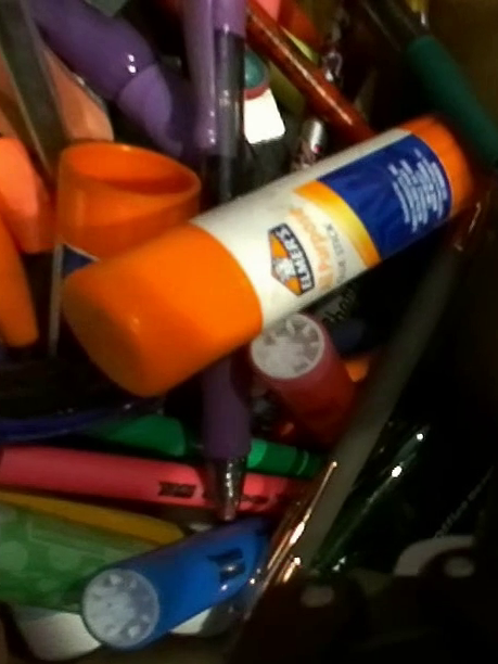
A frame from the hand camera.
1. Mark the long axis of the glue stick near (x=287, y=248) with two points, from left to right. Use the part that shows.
(x=89, y=355) and (x=464, y=153)
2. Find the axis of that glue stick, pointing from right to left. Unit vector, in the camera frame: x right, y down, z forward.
(-0.77, 0.51, -0.38)
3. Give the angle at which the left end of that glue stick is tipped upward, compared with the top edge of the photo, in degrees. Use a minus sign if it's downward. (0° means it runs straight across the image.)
-28
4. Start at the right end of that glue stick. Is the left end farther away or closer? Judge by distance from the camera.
Closer.
